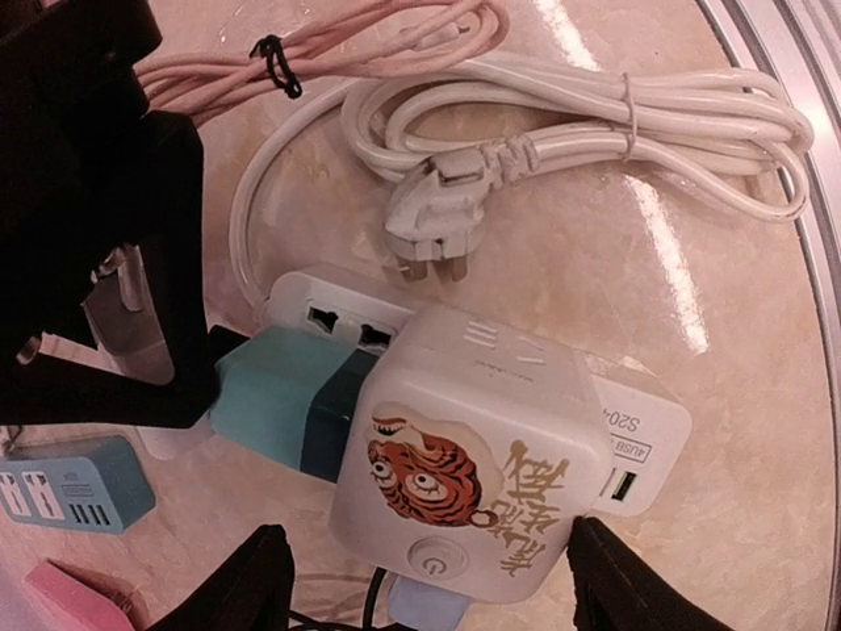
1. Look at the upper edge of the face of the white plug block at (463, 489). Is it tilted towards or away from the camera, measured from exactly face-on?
Towards.
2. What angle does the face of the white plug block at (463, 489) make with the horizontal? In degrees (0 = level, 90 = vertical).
2 deg.
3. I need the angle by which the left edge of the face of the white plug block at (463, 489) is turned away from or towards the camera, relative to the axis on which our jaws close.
Away by 11 deg.
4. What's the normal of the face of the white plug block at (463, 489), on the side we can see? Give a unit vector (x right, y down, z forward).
x=-0.19, y=0.17, z=-0.97
